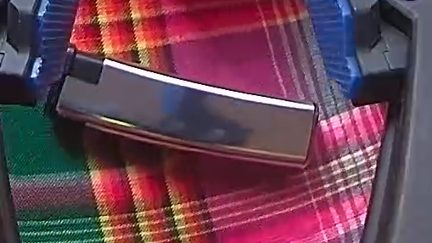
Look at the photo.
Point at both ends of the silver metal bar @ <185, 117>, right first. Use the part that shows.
<311, 139> and <63, 82>
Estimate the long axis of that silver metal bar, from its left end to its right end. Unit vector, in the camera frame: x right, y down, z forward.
(0.94, 0.22, 0.27)
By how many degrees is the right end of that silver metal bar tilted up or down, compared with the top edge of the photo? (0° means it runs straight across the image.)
13 degrees down
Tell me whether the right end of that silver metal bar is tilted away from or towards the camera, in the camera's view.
Away
